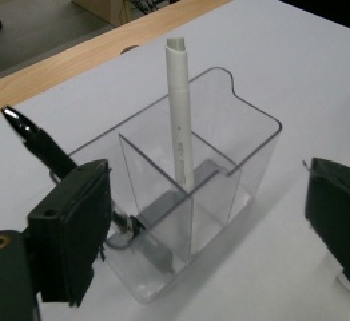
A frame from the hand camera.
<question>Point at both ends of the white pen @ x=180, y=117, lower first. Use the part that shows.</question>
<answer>x=185, y=192 and x=175, y=37</answer>
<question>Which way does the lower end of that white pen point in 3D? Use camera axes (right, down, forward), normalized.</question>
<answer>[0.07, 0.92, 0.39]</answer>
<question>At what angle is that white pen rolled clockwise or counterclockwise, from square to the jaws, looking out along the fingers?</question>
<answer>4° CCW.</answer>
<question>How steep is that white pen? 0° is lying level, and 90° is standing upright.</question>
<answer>61°.</answer>
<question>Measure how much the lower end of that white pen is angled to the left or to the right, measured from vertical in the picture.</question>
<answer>4° right.</answer>
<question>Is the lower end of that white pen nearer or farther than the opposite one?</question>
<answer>Farther.</answer>
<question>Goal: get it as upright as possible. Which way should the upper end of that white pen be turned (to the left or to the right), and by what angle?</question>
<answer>Turn it 4° right.</answer>
